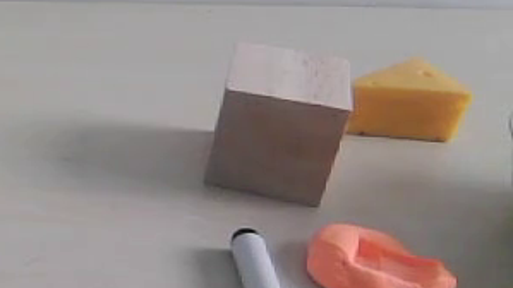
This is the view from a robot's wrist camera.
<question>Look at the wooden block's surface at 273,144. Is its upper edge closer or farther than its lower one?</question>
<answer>closer</answer>
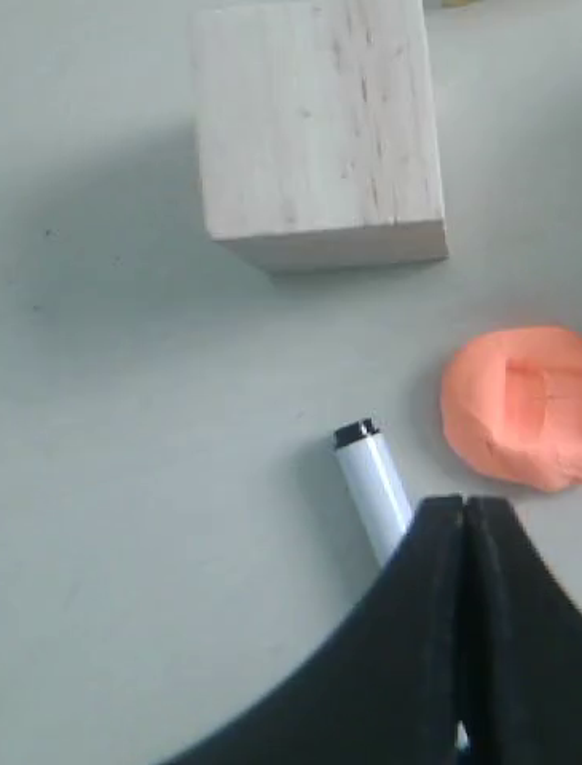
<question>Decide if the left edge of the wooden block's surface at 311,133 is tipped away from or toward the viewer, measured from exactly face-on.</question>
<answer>away</answer>
